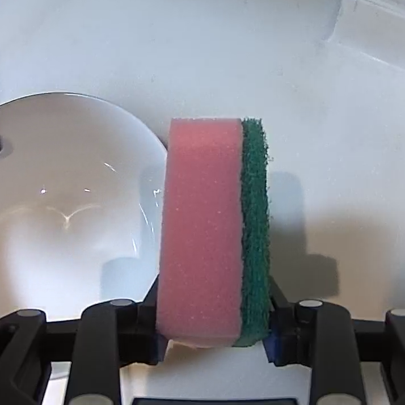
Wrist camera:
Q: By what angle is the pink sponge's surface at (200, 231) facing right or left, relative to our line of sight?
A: Left by 6 degrees
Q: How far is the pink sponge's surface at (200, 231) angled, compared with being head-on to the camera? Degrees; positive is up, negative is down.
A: 14
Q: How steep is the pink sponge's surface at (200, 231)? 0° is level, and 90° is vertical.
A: 9 degrees
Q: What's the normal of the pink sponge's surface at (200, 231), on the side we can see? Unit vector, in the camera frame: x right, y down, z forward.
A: (-0.09, -0.31, -0.95)
